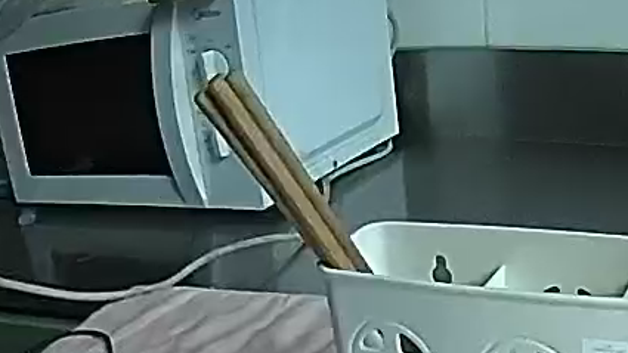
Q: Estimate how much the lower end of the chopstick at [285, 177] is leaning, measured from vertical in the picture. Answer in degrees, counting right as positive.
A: 36
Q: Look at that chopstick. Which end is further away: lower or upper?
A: Lower.
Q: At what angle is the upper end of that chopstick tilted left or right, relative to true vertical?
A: 26° left.
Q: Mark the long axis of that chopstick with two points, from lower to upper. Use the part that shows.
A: [357, 278] and [213, 77]
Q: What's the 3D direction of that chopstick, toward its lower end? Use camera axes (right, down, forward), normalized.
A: (0.56, 0.79, 0.23)
